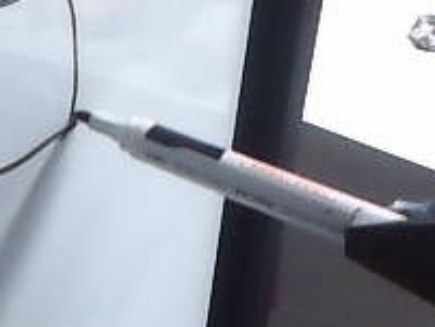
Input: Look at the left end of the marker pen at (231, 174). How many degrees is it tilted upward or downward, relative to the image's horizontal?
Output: 21 degrees up
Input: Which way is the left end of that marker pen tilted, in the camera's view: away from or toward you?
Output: away
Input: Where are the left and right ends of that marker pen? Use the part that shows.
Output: (76, 113) and (393, 238)
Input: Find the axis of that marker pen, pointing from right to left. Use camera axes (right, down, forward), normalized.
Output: (-0.87, -0.34, 0.35)
